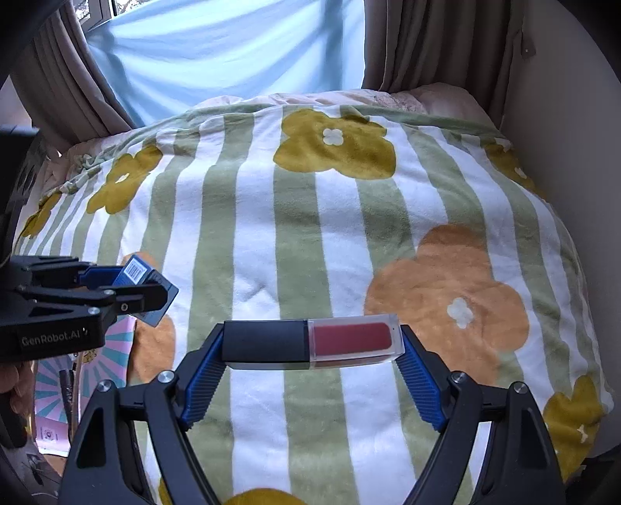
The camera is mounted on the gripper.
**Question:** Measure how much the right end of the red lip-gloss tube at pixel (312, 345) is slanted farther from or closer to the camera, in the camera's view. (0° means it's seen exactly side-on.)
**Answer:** Farther from the camera by 2°.

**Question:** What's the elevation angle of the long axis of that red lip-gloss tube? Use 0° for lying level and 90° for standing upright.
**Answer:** 4°.

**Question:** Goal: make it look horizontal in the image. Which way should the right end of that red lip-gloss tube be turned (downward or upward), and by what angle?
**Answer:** Turn it downward by 3°.

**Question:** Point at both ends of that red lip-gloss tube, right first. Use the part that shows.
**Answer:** (402, 336) and (220, 345)

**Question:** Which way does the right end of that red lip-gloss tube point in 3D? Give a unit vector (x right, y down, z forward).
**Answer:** [1.00, -0.04, 0.04]

